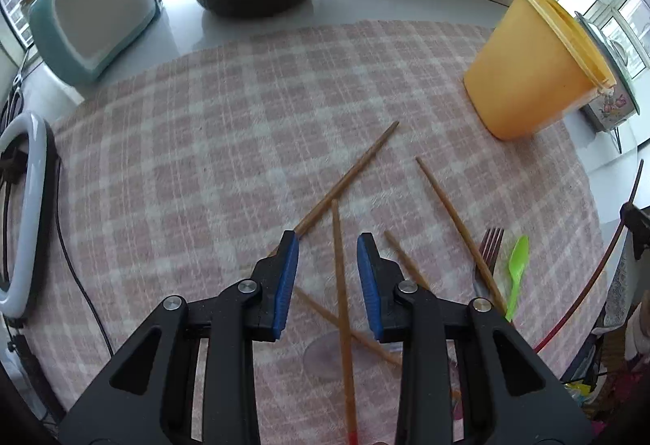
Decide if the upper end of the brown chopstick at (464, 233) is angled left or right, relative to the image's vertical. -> left
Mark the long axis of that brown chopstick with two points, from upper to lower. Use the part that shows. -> (416, 156) and (504, 313)
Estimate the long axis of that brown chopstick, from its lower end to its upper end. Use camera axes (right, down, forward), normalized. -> (-0.50, -0.86, 0.11)
